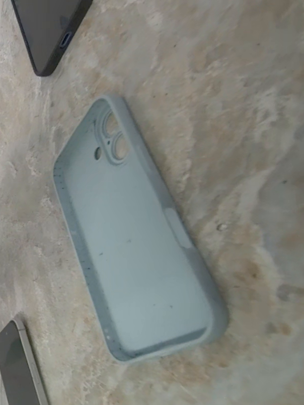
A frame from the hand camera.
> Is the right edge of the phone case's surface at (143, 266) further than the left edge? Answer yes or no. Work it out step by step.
Normal (right, down, forward): (-0.70, 0.02, -0.72)
Result: no
